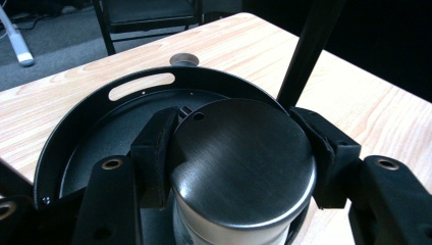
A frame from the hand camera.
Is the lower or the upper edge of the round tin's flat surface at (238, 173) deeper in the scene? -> upper
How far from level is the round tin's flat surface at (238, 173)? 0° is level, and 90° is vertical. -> 6°
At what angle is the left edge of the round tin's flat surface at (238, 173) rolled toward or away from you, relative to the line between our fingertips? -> 1° away
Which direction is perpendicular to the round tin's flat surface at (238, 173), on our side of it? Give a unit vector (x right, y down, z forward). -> [-0.03, -0.65, -0.76]
